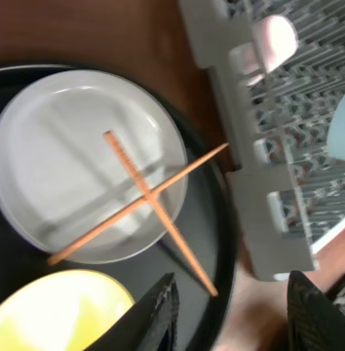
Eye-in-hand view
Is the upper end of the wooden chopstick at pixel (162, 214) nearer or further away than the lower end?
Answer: nearer
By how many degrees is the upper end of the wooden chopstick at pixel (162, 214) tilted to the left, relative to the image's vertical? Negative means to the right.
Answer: 34
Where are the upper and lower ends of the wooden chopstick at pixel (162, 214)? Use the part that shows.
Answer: (106, 132) and (216, 295)
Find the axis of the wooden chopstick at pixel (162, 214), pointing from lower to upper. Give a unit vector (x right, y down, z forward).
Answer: (-0.47, -0.79, -0.38)
